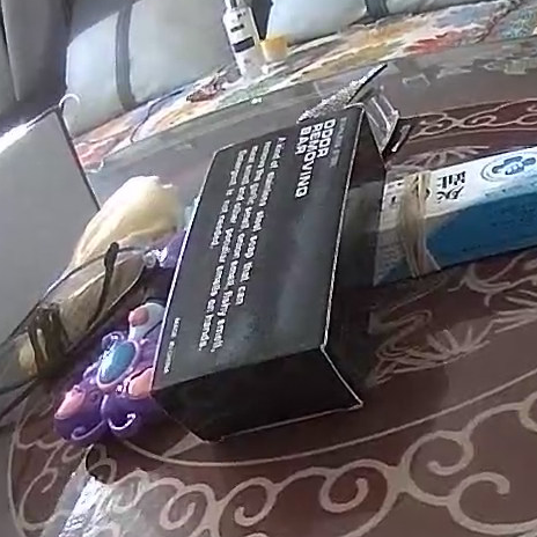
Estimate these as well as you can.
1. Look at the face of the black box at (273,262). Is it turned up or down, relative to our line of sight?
Up.
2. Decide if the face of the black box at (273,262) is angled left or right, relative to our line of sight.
Left.
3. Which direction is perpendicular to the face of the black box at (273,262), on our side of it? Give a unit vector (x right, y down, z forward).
[-0.46, -0.61, -0.64]
